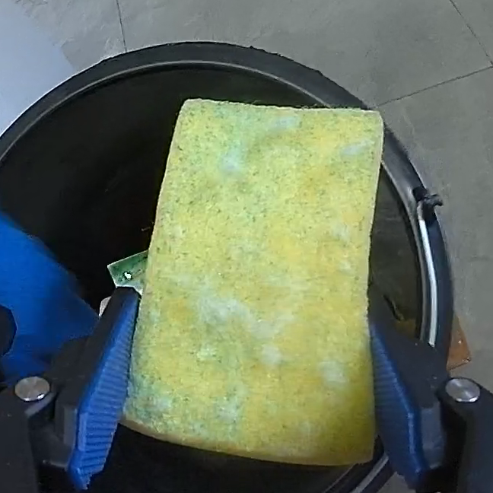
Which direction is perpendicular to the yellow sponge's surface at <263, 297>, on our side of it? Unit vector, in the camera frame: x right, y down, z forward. [-0.11, -0.25, -0.96]
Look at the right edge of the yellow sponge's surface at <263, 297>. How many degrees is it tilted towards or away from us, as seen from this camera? towards us by 5 degrees
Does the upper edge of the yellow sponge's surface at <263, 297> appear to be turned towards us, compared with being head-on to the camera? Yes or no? no
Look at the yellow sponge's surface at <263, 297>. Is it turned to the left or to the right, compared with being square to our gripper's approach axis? to the left
